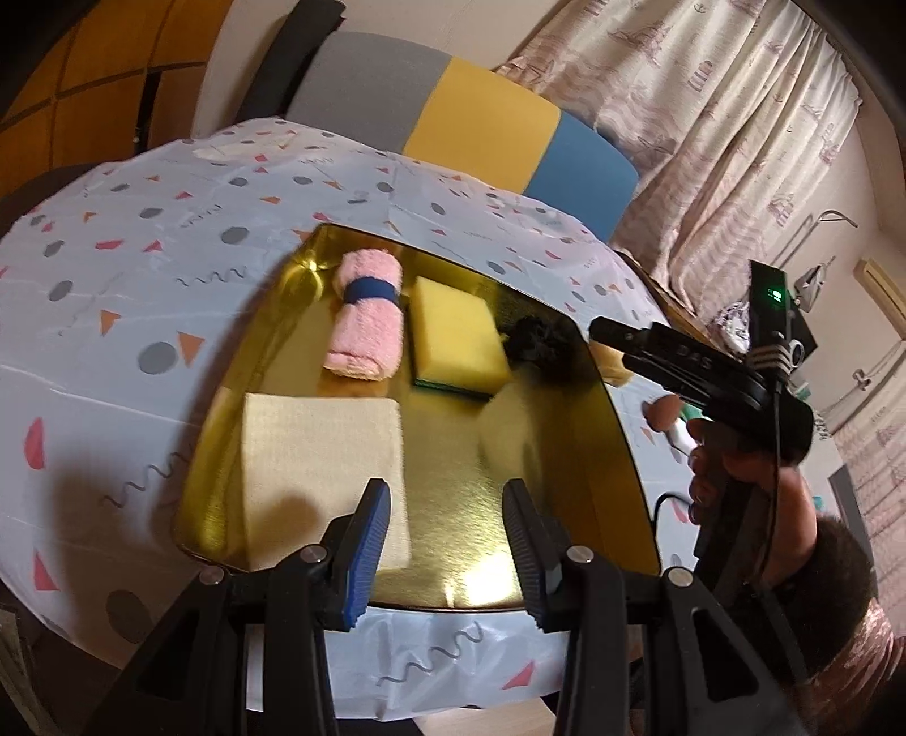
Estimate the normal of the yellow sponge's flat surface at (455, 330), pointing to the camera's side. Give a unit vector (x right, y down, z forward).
(0.47, -0.61, -0.64)
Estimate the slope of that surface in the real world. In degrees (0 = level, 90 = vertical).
2 degrees
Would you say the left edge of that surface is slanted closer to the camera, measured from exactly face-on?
Yes
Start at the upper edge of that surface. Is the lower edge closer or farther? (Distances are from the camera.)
Closer
